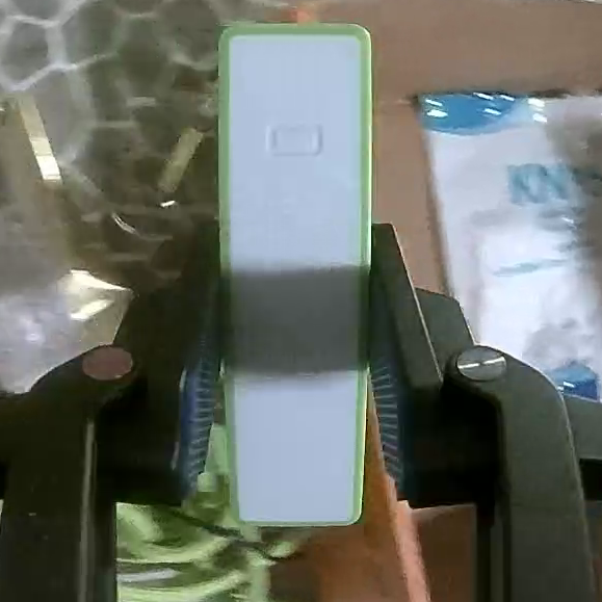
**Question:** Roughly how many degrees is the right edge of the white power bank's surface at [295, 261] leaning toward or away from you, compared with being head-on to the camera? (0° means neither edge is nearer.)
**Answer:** 4° away

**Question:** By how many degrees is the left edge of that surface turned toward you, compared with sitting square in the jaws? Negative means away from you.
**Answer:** 3

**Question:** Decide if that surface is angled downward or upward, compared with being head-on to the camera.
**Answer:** down

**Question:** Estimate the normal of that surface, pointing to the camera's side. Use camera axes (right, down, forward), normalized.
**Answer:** [0.08, 0.26, -0.96]

